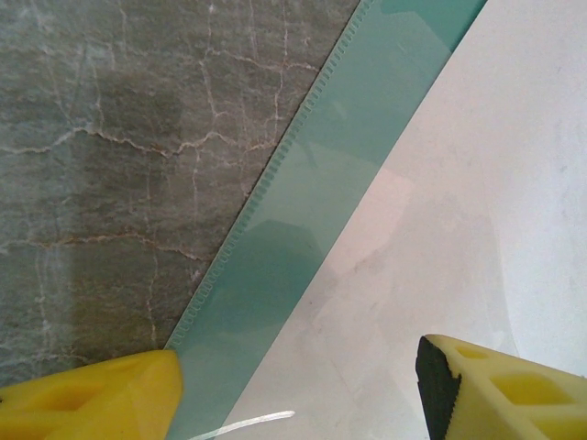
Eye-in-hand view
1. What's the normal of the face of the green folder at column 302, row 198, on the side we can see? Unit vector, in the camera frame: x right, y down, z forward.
(0.43, 0.20, -0.88)
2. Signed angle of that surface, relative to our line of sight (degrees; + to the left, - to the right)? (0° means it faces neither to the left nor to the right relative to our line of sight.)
-27
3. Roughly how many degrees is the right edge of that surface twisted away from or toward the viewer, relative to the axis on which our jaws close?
Away from the viewer by 26 degrees
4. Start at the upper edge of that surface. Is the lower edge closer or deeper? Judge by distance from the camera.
Deeper
